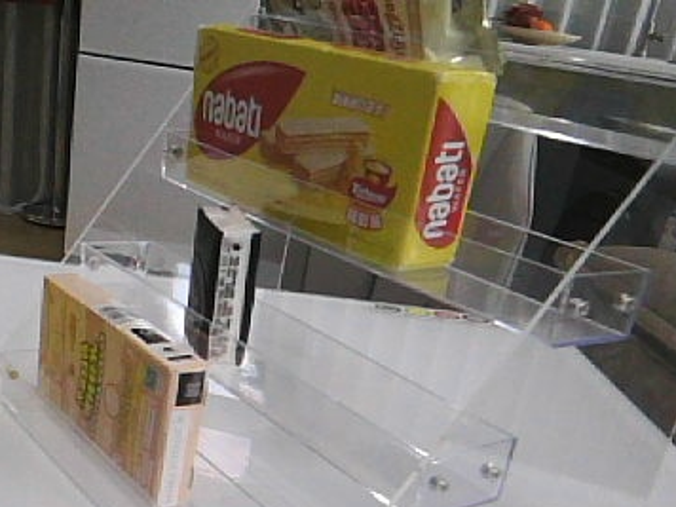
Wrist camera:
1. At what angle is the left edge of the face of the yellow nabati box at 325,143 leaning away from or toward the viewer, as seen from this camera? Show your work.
Normal (right, down, forward): (-0.75, 0.05, -0.66)
Result: away from the viewer by 49 degrees
